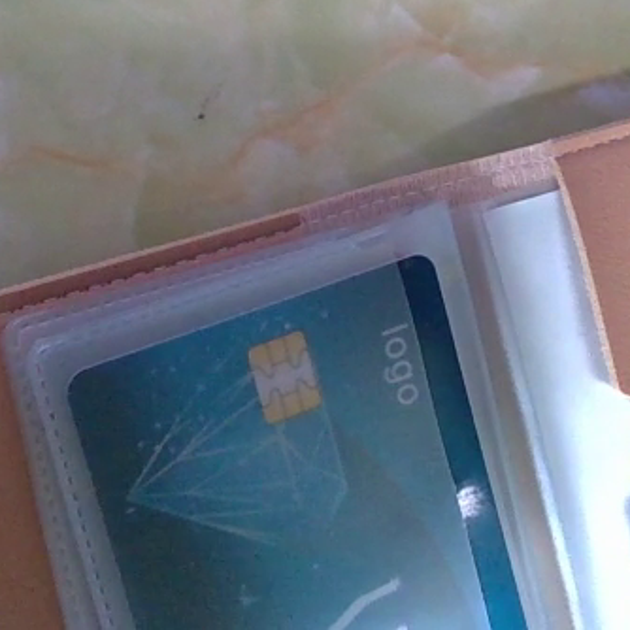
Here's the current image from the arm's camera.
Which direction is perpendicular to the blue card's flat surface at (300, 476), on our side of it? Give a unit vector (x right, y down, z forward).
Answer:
(0.36, 0.12, -0.93)
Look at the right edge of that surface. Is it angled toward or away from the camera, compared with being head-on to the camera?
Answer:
away
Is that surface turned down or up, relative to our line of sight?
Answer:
down
